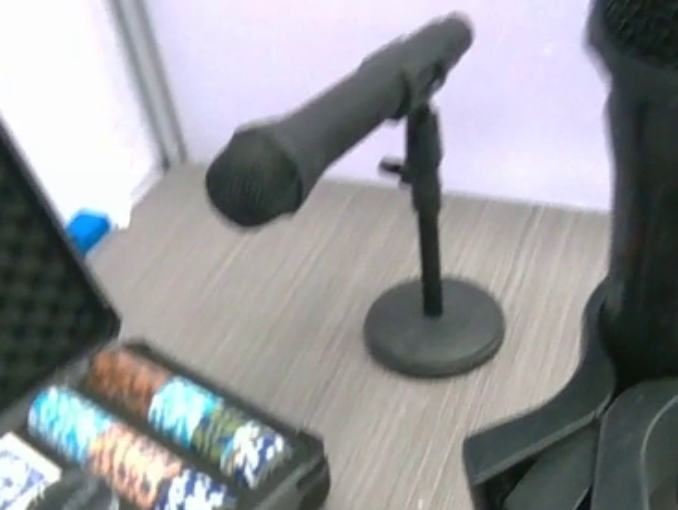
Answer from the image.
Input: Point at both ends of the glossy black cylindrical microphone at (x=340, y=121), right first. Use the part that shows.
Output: (x=471, y=28) and (x=216, y=209)
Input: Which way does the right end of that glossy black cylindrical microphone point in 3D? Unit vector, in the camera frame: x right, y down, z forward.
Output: [0.56, -0.48, 0.67]
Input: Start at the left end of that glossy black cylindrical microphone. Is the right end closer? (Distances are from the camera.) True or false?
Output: False
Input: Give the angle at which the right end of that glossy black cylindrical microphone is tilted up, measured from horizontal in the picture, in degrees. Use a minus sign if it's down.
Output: 35
